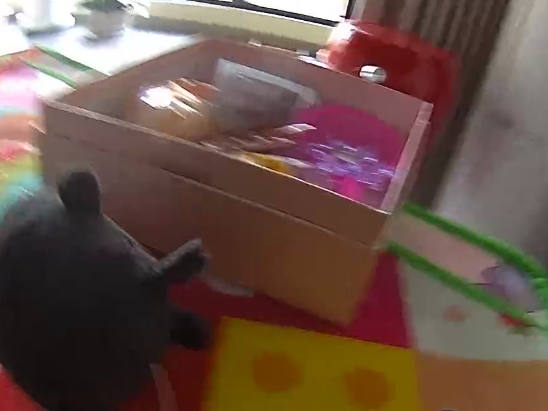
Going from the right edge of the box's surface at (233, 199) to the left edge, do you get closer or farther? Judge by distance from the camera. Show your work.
Normal (right, down, forward): x=-0.34, y=0.40, z=-0.85
Result: Farther

